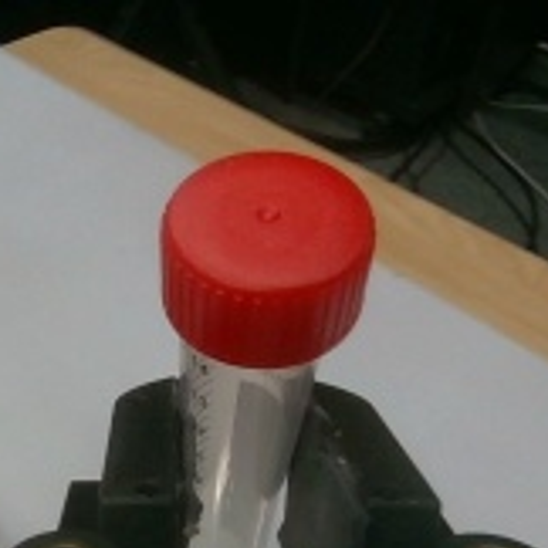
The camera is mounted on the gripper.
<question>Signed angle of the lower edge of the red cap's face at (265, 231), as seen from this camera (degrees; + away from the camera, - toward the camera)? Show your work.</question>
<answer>Normal (right, down, forward): (0.02, -0.67, -0.74)
Result: -45</answer>
